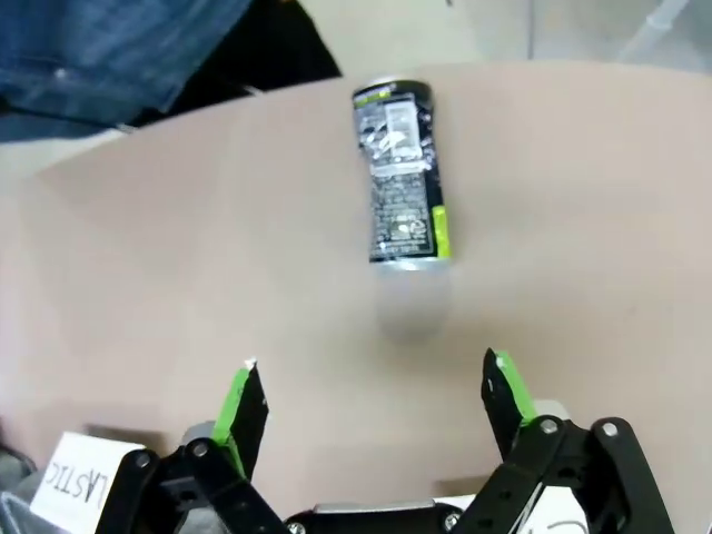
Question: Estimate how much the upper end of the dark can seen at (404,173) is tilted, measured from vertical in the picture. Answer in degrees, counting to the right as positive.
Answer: -6

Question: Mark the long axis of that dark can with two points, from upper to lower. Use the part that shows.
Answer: (393,78) and (413,269)

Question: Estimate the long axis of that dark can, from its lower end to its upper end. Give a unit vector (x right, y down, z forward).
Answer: (-0.09, -1.00, -0.01)

